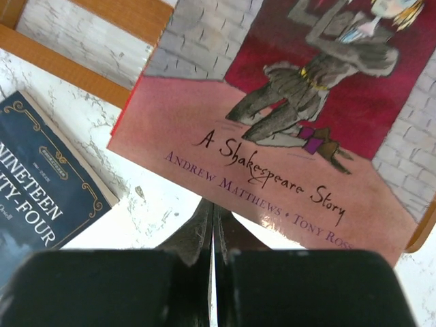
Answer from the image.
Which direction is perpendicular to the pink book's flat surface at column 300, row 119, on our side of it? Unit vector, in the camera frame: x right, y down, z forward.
(0.04, 0.06, -1.00)
